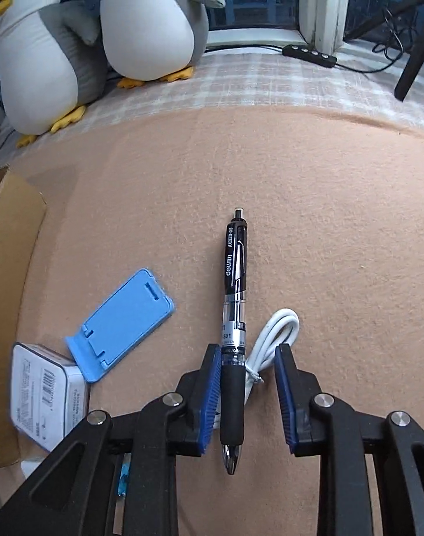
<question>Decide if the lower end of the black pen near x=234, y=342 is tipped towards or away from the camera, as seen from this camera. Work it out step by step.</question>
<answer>Ends: lower x=232, y=474; upper x=238, y=207
Axis, upper to lower (right, down, forward): [-0.06, 0.91, -0.40]
Result: Towards</answer>
